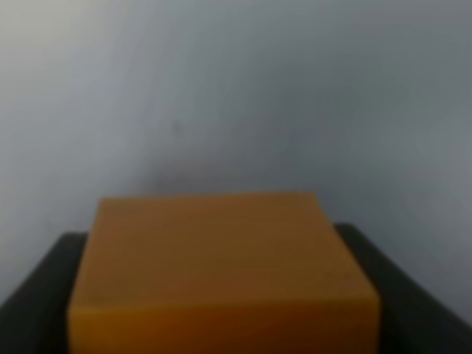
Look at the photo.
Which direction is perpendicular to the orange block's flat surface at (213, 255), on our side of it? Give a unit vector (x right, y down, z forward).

[0.03, -0.91, -0.42]

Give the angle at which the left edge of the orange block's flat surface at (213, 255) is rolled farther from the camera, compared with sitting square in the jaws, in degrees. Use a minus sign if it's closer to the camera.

1

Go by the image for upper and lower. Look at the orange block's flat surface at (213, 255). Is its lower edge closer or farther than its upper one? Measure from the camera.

Closer.

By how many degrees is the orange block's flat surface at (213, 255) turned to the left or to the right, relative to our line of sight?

To the right by 2°.

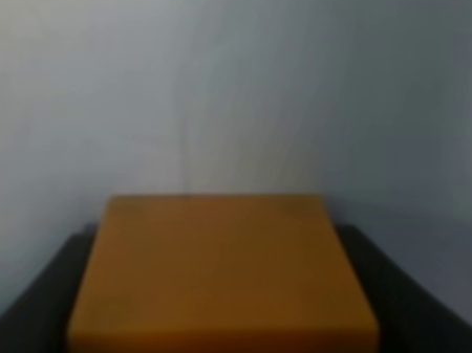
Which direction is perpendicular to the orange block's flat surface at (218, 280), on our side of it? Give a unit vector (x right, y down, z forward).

[0.05, -0.84, -0.54]

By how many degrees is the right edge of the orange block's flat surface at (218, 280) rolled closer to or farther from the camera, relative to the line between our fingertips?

0°.

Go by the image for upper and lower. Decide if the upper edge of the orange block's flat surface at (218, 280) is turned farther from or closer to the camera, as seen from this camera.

Farther from the camera.

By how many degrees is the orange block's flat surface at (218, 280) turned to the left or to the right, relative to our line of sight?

To the right by 3°.

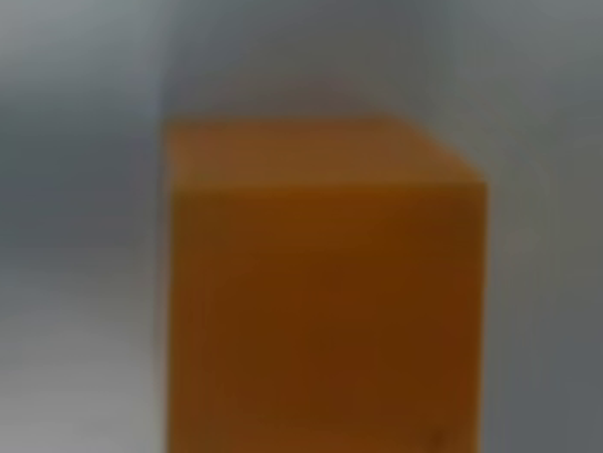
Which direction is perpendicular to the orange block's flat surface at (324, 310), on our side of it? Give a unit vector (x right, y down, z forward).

[0.14, 0.26, -0.96]

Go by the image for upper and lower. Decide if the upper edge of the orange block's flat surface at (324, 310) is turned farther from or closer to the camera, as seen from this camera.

Closer to the camera.

